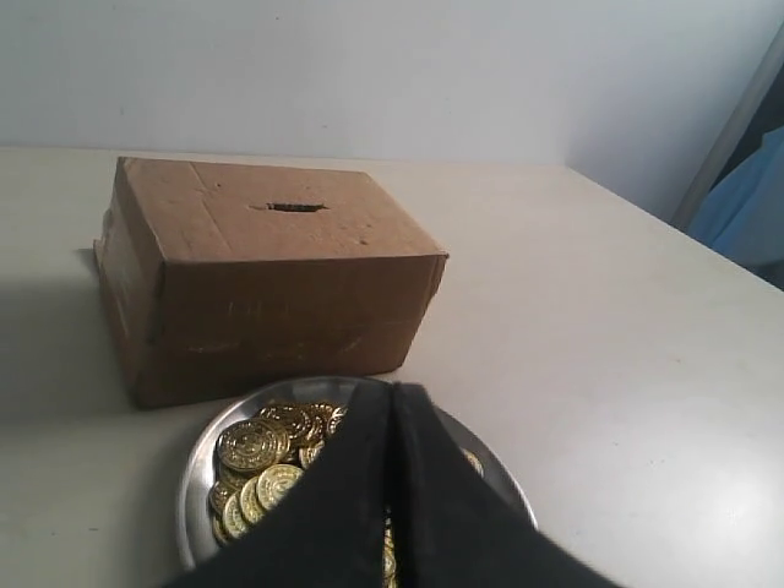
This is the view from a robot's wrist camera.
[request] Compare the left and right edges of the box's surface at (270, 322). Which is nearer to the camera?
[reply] the left edge
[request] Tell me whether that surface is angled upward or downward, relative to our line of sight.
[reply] downward
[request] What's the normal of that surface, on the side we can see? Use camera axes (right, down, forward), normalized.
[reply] x=0.50, y=0.57, z=-0.66
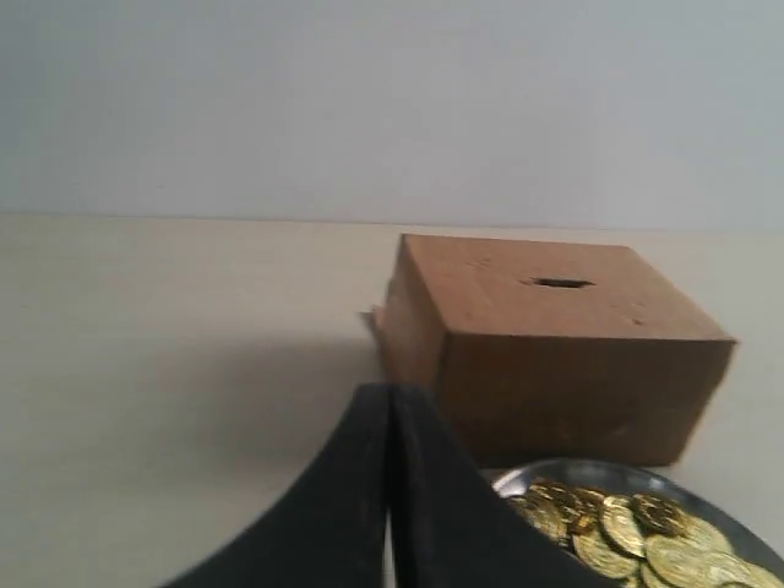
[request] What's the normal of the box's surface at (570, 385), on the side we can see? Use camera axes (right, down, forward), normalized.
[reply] x=0.18, y=0.51, z=-0.84
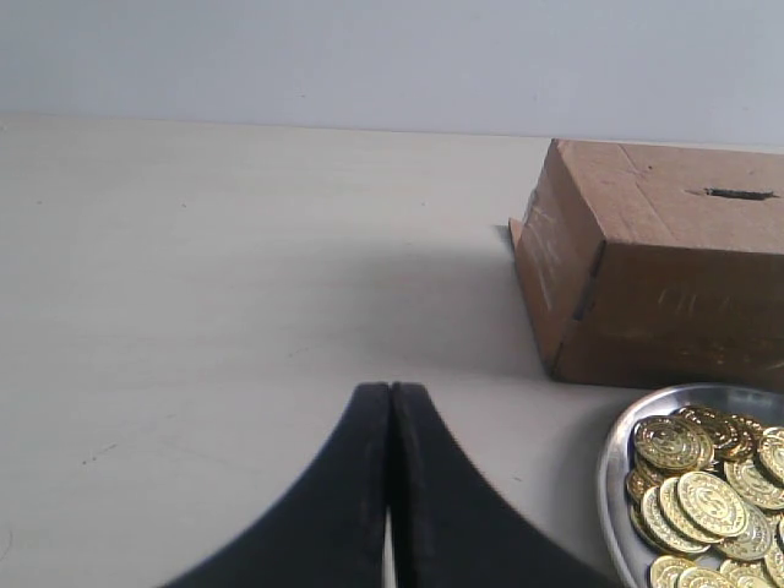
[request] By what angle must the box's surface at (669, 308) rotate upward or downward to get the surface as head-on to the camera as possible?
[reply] turn it 42° upward
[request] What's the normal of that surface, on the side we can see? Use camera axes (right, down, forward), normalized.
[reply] x=0.01, y=0.62, z=-0.79
